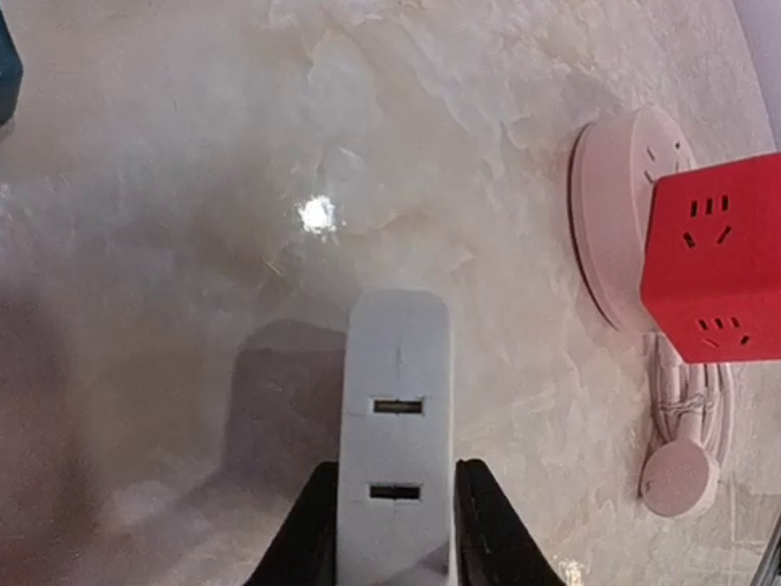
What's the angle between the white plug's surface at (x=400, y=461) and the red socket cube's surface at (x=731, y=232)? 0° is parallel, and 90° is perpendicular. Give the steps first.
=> Normal (right, down, forward): (0.07, -0.31, -0.95)
Other normal: (-0.69, -0.47, -0.55)
Result: 52°.
